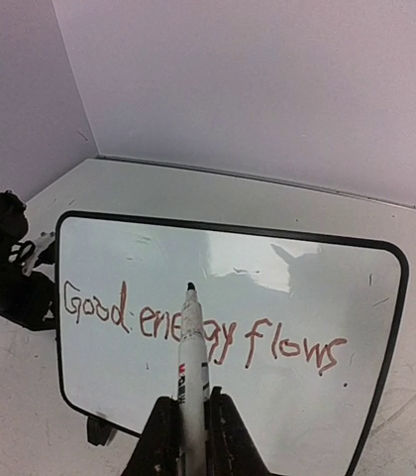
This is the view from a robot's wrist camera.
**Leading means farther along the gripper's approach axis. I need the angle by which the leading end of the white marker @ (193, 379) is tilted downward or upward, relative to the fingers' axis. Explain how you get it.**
Ends: upper (191, 283); lower (194, 475)
Axis, lower to upper (right, down, forward): (-0.05, -0.37, 0.93)
Fingers: (-0.04, -0.44, 0.90)
Result: 4° down

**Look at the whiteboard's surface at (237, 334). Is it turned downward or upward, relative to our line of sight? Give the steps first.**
Normal (right, down, forward): (-0.33, 0.13, -0.94)
Result: Down

